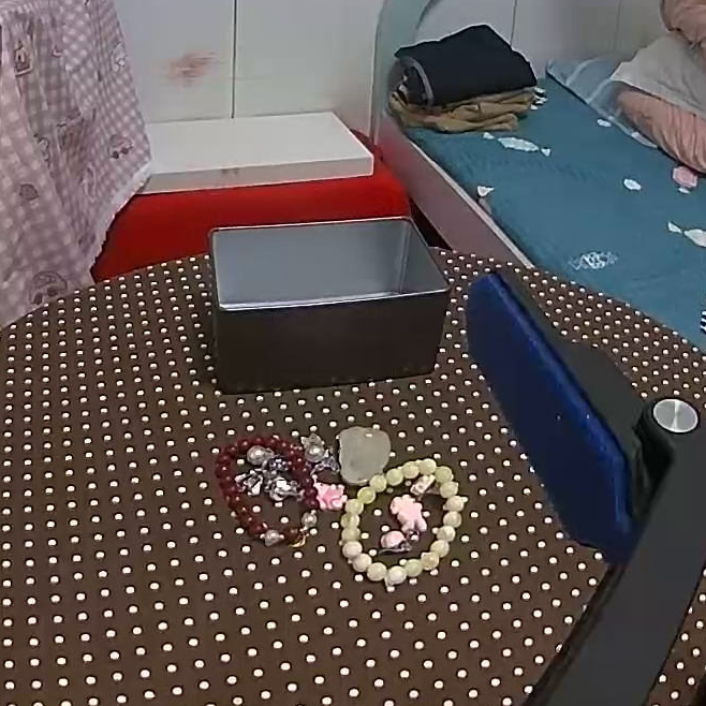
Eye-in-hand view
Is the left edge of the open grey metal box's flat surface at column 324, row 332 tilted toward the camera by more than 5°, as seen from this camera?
Yes.
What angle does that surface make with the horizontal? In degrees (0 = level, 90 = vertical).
90°.
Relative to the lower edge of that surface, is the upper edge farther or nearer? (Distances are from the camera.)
Nearer.
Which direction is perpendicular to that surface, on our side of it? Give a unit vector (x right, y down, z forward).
x=0.23, y=0.65, z=-0.73
